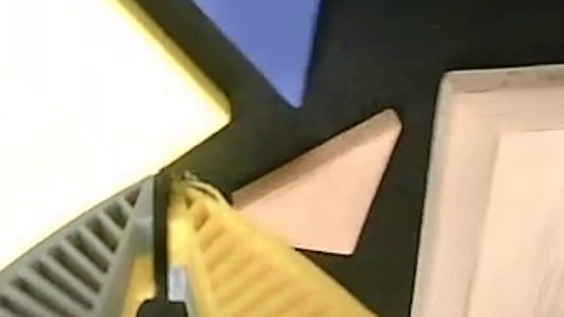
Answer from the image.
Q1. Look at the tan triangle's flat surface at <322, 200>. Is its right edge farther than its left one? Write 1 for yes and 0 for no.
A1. 1

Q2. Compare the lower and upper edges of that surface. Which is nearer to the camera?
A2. the upper edge

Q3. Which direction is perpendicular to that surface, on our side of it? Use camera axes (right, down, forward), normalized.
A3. (0.12, 0.61, -0.79)

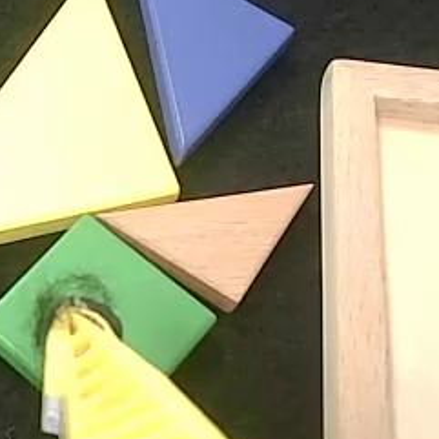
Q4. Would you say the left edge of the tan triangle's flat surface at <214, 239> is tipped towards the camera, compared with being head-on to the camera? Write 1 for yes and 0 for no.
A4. 1

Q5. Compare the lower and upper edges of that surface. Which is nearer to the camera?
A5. the lower edge

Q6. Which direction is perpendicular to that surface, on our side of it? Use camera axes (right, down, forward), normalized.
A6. (0.33, -0.43, -0.84)

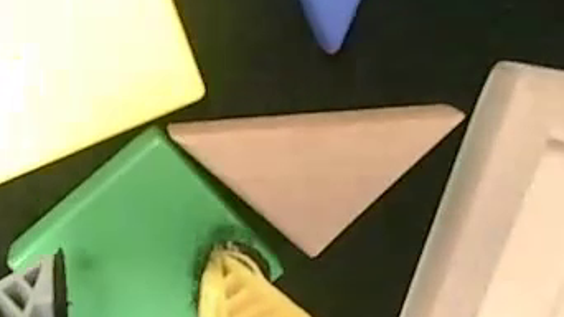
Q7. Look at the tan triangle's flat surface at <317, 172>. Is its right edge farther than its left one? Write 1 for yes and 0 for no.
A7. 1

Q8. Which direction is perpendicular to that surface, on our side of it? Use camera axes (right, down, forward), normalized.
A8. (0.33, 0.32, -0.89)

